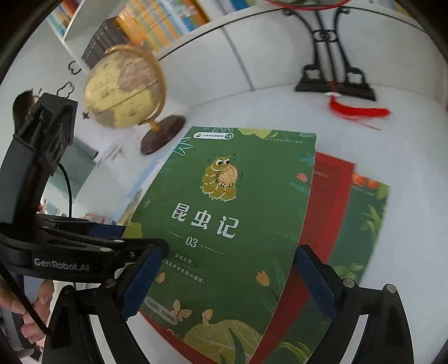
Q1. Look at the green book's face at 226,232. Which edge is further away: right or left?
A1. left

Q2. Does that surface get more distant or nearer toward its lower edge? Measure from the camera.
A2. nearer

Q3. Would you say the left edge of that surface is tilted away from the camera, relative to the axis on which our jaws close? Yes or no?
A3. yes

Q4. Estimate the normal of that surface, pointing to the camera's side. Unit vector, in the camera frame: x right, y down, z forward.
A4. [-0.30, -0.56, -0.77]

